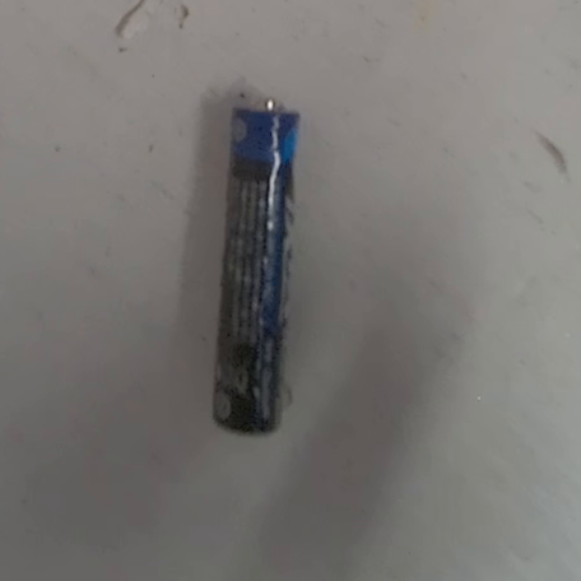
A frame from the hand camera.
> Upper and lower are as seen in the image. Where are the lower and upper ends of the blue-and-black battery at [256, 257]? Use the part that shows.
[246, 432] and [265, 100]
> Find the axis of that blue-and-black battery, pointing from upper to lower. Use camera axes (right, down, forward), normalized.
x=-0.09, y=0.97, z=0.22
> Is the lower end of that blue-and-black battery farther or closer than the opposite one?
farther
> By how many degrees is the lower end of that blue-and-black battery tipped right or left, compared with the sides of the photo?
3° left
